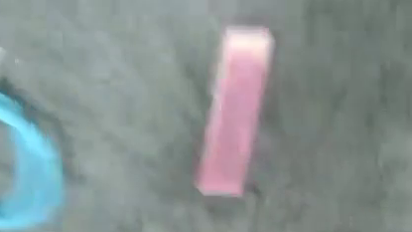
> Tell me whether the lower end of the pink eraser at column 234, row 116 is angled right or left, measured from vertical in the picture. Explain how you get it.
Ends: lower column 217, row 196; upper column 252, row 26
Result: left
